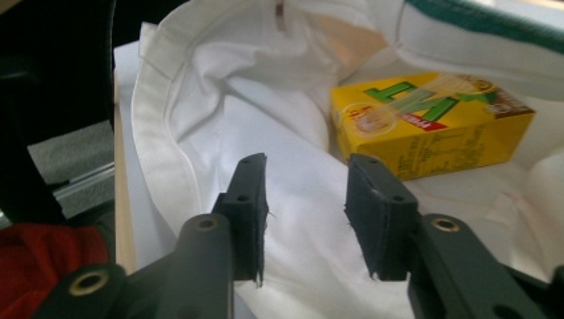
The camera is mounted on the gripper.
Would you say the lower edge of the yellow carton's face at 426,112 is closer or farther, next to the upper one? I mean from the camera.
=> Closer.
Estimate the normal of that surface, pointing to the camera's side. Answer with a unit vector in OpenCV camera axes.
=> (-0.13, -0.70, -0.71)
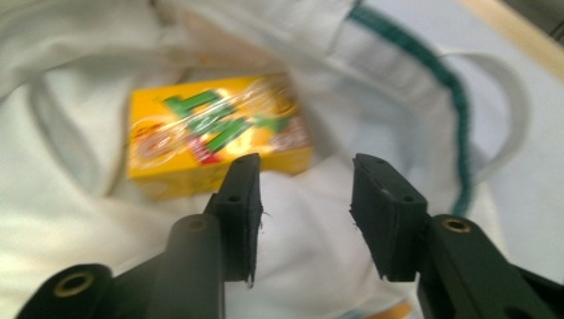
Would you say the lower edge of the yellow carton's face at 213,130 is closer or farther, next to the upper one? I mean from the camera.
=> Closer.
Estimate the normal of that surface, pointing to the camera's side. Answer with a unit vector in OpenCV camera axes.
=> (0.04, -0.45, -0.89)
